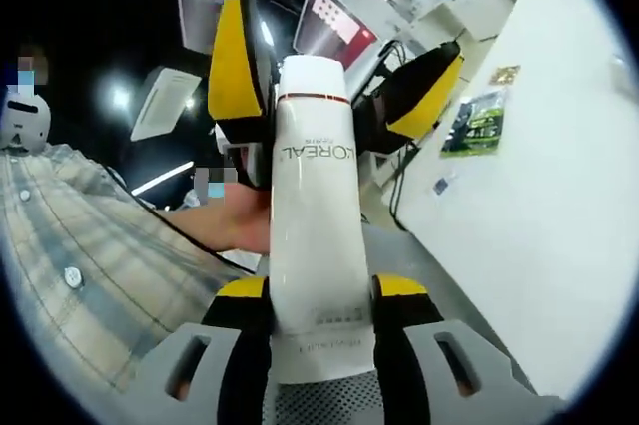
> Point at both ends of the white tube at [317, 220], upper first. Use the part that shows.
[310, 55] and [326, 383]
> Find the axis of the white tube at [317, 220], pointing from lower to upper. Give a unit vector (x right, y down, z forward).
[-0.05, -0.99, 0.11]
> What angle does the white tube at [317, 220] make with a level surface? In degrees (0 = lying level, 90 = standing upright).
33 degrees
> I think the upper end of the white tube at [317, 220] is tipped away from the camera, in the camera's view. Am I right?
yes
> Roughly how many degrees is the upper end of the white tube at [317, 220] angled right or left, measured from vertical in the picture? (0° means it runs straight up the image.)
3 degrees left
